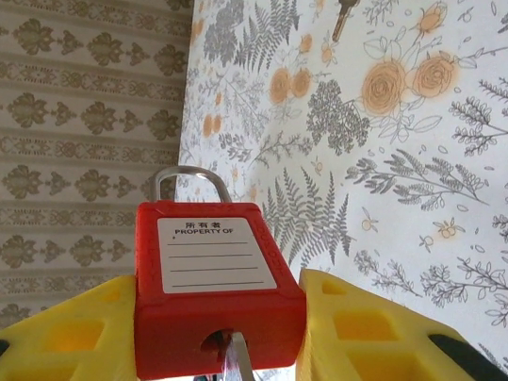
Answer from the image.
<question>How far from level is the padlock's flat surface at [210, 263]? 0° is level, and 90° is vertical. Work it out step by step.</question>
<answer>Normal (right, down, forward): (0.13, -0.85, -0.50)
Up: (-0.88, -0.03, -0.48)
Result: 81 degrees</answer>
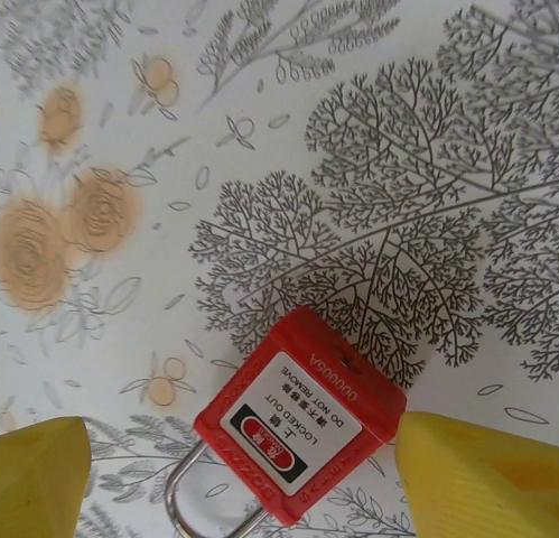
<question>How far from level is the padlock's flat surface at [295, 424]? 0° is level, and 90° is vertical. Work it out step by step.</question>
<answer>Normal (right, down, forward): (-0.34, 0.11, -0.93)
Up: (-0.34, 0.11, -0.93)
Result: 0 degrees</answer>
